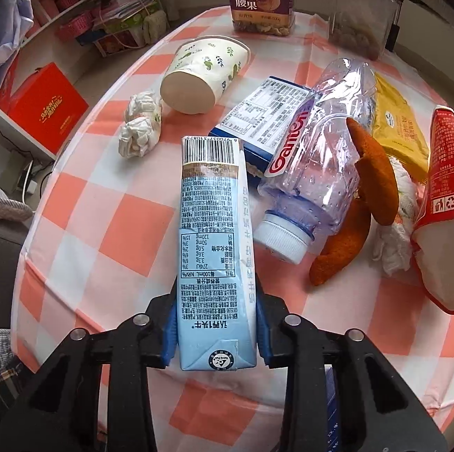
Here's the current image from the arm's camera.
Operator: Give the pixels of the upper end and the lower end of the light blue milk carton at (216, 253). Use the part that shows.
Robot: (214, 135) and (219, 371)
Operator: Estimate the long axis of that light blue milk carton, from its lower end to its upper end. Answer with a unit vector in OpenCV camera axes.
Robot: (-0.03, -0.97, 0.26)
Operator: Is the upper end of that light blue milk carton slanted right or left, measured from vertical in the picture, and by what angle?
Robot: 1° left.
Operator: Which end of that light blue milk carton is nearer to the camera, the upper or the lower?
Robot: The lower end.
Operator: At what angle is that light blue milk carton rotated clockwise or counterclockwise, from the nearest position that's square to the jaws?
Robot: 2° counterclockwise.
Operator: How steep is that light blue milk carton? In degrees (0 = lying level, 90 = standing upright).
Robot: 2°.
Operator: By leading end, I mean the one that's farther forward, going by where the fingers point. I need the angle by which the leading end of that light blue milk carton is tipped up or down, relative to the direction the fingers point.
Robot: 60° up.
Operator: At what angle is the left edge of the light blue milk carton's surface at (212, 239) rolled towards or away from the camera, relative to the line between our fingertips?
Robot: 3° towards the camera.
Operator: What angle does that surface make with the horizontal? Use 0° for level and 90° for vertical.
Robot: 12°.
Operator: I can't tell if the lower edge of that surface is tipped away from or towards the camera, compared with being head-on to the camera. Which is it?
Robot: Towards the camera.
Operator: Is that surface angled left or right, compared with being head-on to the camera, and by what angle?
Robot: 2° right.
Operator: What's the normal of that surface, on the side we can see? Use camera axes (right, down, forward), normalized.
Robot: (0.10, -0.25, -0.96)
